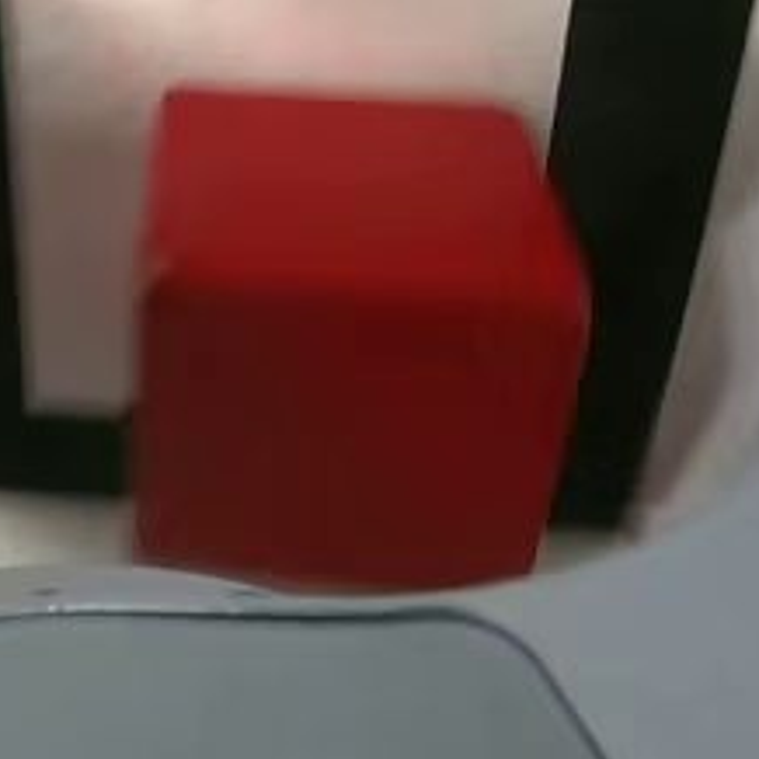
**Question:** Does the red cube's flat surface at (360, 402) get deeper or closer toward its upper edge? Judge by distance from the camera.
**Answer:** Closer.

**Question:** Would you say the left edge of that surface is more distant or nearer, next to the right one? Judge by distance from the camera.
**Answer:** Nearer.

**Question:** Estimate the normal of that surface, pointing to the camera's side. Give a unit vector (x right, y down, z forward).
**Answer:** x=0.16, y=0.51, z=-0.85

